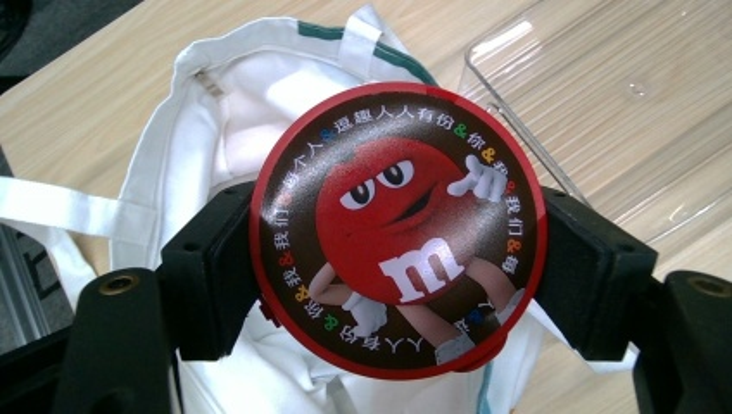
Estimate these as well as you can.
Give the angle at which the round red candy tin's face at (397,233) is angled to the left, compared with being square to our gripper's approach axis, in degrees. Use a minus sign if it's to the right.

1

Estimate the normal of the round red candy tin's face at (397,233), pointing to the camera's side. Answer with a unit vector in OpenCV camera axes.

[-0.02, -0.03, -1.00]

